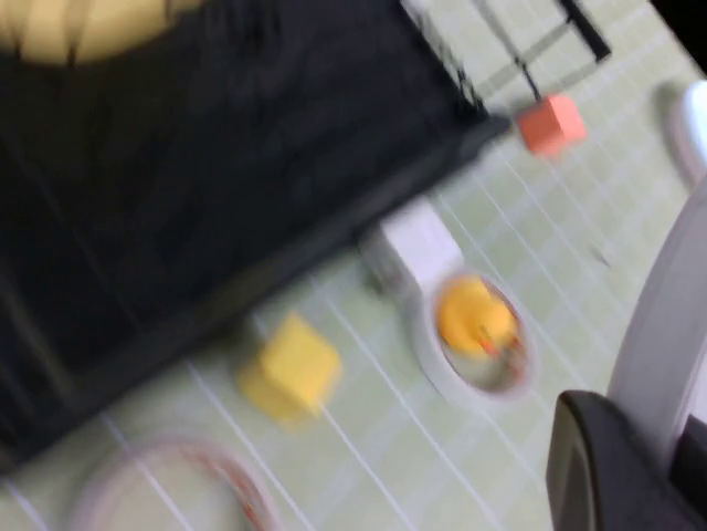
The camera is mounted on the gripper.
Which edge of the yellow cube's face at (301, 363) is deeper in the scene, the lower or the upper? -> the upper edge
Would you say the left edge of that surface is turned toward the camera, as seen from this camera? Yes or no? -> yes
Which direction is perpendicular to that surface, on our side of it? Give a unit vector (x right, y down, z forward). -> [0.47, -0.40, -0.79]
